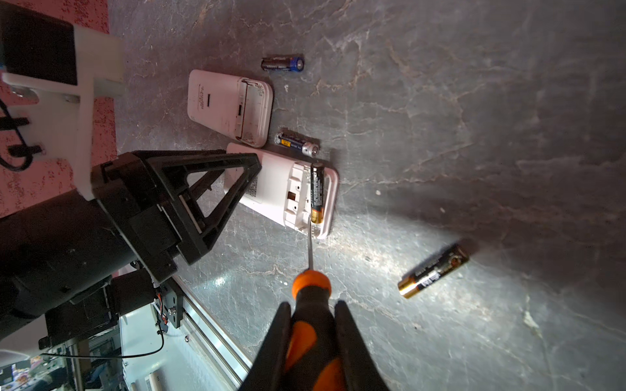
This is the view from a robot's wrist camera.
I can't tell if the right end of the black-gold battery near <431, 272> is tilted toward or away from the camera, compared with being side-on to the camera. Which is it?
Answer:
toward
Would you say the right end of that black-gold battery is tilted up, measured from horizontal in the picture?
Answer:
yes
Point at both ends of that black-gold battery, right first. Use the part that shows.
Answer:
<465, 251> and <400, 293>
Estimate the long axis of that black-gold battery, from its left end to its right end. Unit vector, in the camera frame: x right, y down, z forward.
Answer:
[0.55, -0.66, -0.51]
